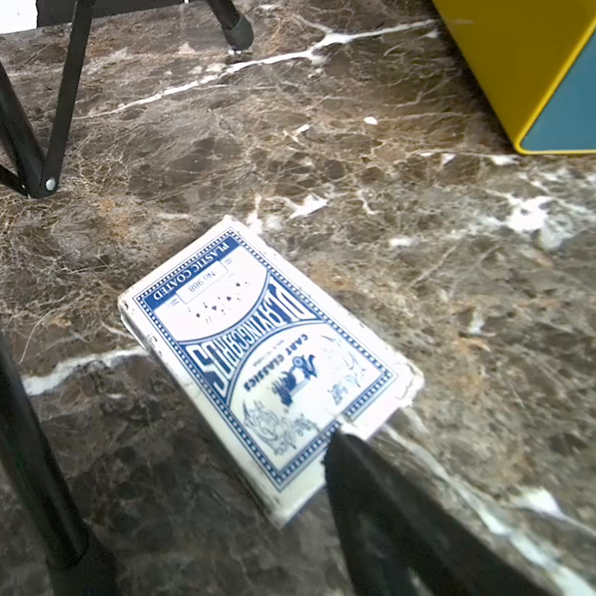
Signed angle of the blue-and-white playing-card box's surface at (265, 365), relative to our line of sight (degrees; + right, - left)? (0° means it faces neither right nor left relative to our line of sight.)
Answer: 7
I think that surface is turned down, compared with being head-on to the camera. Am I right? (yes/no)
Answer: no
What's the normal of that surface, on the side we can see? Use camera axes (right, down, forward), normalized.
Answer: [0.16, -0.50, -0.85]
